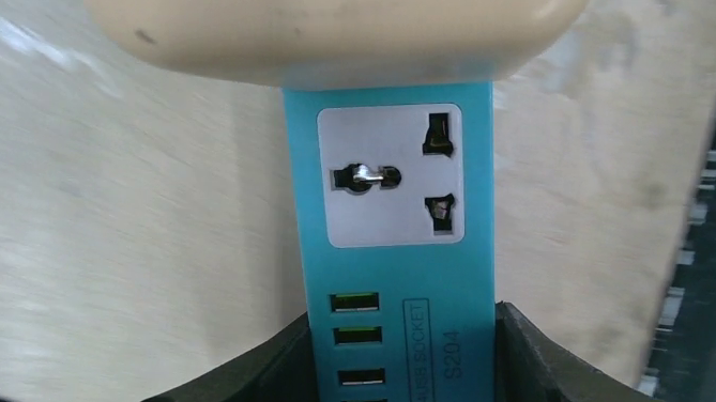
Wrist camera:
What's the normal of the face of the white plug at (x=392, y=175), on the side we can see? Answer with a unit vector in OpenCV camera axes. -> (-0.09, 0.20, -0.98)
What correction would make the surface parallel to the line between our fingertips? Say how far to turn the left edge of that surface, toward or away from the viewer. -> Turn it away from the viewer by 4 degrees.
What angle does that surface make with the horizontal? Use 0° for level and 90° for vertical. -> 17 degrees.
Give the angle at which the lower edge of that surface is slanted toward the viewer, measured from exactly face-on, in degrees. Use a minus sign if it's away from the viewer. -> -8
